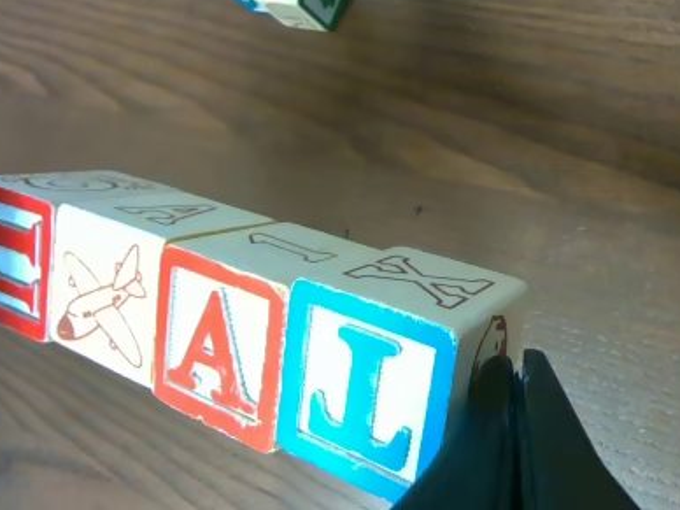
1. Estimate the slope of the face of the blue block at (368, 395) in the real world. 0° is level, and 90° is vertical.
16 degrees
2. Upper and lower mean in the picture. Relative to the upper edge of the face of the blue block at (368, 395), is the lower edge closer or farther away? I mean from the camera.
Farther away
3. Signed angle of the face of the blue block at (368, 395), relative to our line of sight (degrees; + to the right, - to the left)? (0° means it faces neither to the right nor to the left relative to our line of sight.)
-33
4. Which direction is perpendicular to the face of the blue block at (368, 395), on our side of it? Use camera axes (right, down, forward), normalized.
(-0.57, 0.12, -0.81)
